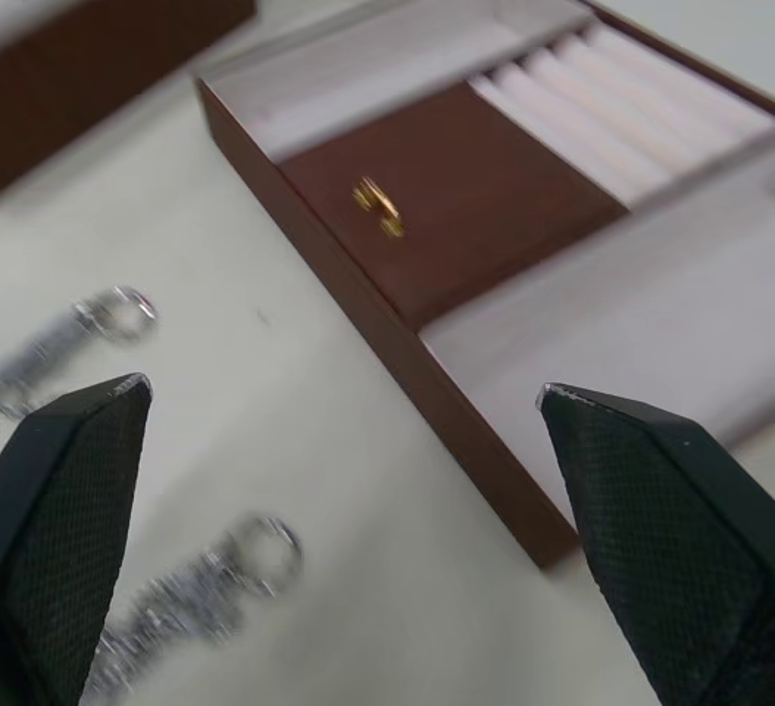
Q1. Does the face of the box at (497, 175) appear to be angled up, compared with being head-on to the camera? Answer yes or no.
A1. yes

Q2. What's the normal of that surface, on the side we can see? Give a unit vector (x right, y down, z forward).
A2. [0.06, -0.53, -0.85]

